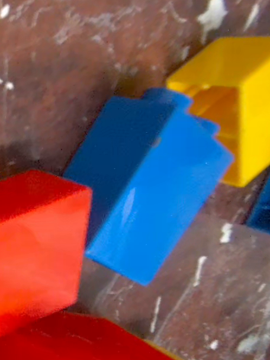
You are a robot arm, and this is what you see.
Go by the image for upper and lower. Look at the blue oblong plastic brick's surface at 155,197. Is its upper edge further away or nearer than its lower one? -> nearer
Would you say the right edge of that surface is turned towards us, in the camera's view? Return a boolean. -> false
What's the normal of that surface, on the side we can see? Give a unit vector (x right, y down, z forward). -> x=0.82, y=0.31, z=-0.48
